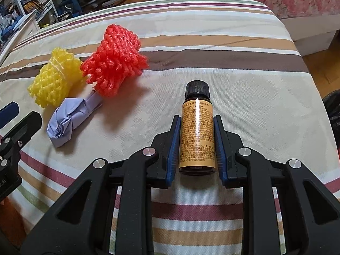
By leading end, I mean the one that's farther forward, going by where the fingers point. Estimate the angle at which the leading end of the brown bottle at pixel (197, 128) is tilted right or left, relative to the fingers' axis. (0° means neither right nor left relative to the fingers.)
right by 1 degree
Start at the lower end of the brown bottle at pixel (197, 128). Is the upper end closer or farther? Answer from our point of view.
farther
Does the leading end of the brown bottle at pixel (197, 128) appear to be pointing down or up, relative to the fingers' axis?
up
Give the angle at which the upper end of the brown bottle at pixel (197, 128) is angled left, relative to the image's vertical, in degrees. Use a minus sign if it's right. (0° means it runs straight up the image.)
-1
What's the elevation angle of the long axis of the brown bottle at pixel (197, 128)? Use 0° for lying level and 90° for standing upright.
2 degrees
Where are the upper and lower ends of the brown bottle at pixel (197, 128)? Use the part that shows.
(198, 80) and (197, 175)
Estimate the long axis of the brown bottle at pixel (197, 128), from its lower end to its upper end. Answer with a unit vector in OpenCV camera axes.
(0.10, -0.90, 0.42)
